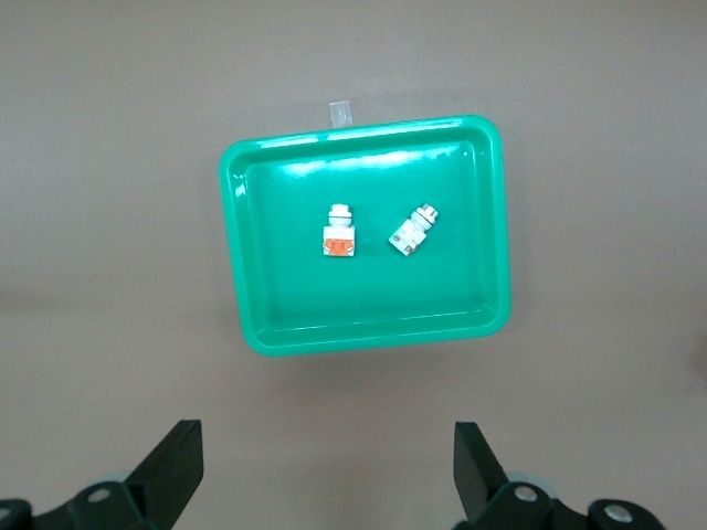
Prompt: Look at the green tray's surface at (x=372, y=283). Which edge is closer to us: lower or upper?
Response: the upper edge

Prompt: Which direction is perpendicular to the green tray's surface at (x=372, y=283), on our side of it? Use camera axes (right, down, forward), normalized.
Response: x=-0.03, y=0.16, z=-0.99

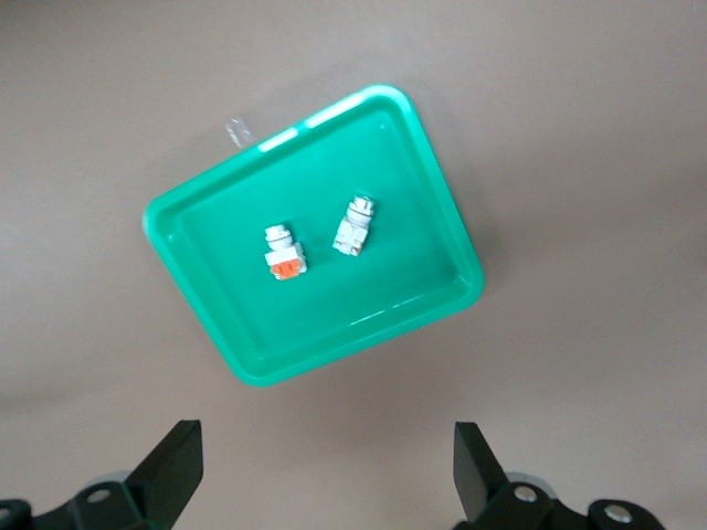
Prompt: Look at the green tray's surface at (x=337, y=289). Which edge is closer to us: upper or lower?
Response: the upper edge

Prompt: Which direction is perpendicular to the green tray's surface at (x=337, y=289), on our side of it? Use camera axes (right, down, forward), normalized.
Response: x=-0.08, y=0.32, z=-0.94

